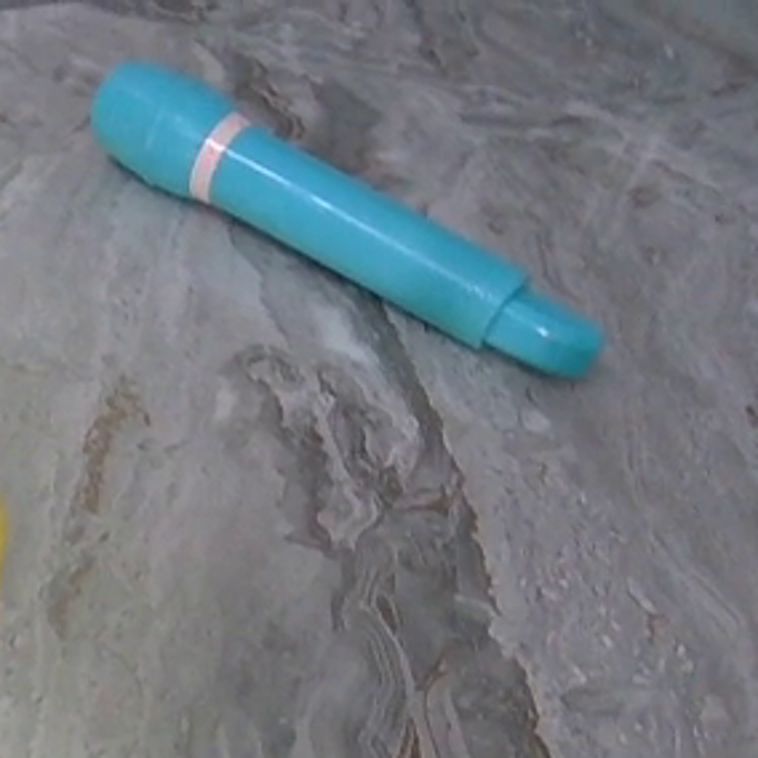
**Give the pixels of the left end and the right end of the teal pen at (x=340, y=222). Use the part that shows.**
(x=99, y=88) and (x=591, y=364)

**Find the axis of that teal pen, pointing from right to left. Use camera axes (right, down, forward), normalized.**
(-0.81, -0.54, 0.21)

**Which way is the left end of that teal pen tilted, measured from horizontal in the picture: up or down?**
up

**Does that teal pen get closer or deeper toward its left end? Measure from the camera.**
deeper

